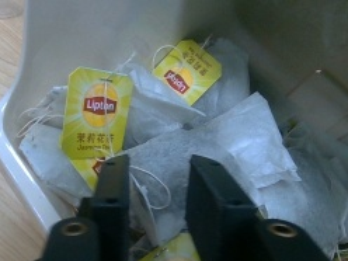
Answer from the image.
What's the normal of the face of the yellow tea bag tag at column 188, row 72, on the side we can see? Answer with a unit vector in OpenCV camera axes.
x=-0.12, y=-0.29, z=-0.95
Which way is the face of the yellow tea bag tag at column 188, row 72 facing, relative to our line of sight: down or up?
up
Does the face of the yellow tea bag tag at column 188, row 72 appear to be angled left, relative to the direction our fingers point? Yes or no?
yes
